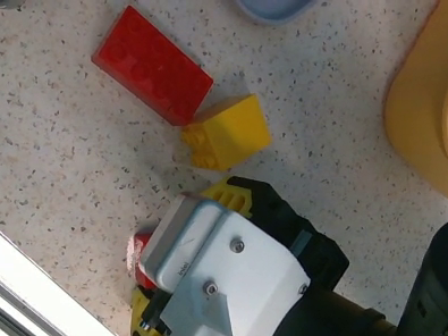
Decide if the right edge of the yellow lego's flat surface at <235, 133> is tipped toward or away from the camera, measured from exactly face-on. Away.
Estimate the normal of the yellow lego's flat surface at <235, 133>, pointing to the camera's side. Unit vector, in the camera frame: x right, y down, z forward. (0.48, 0.10, -0.87)
